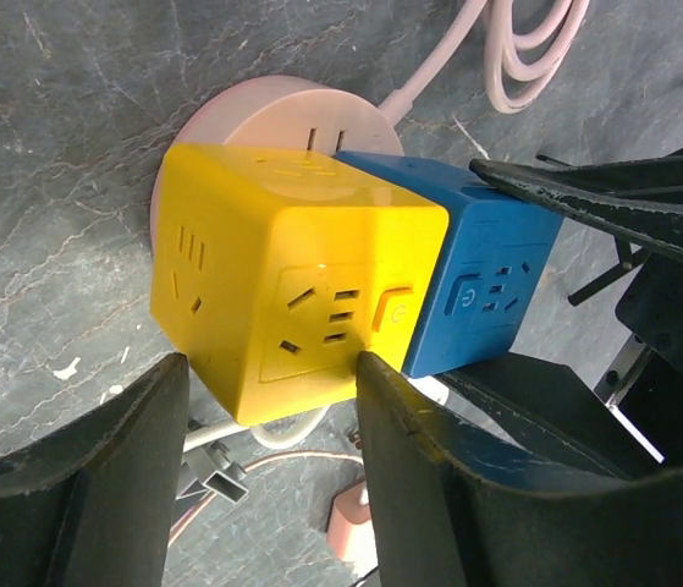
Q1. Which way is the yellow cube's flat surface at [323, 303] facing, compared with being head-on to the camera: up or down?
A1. Down

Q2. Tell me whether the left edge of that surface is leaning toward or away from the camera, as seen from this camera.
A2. Toward

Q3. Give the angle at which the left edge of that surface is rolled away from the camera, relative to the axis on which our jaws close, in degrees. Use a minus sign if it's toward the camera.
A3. -32

